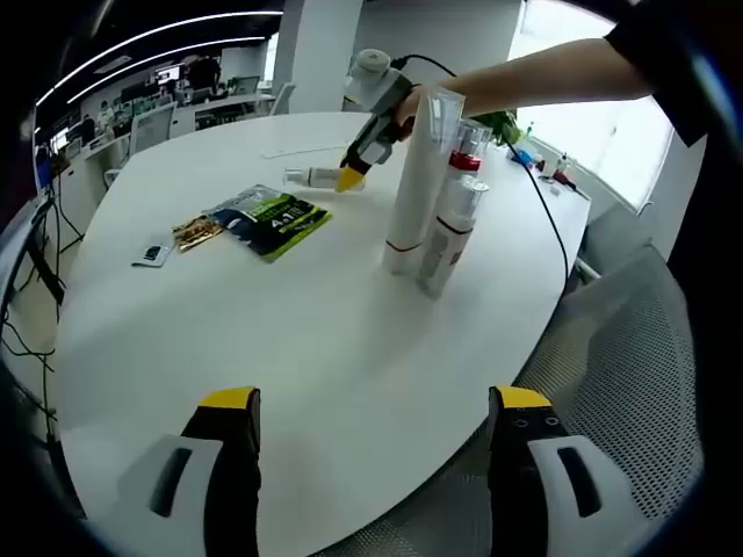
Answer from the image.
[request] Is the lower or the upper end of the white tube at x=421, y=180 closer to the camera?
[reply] the upper end
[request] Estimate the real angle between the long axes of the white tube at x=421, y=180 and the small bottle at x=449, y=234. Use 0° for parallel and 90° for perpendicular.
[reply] 3°
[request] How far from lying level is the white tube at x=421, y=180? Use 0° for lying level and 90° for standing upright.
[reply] 88°
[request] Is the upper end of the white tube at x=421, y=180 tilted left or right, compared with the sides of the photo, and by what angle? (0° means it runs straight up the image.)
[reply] right by 16°
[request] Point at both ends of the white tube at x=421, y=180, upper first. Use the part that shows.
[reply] x=446, y=89 and x=394, y=273
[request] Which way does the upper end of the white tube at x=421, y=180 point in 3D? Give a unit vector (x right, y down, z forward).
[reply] [0.16, -0.71, -0.69]
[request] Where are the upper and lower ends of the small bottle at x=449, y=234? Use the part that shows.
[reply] x=470, y=175 and x=425, y=293
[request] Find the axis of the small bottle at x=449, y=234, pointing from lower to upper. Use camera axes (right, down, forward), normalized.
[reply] [0.15, -0.74, -0.66]
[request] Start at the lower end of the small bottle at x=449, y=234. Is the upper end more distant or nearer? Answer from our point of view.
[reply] nearer
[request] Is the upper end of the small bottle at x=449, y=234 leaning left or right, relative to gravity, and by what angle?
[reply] left by 2°
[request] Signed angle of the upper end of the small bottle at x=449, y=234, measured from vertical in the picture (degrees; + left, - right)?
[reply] -21
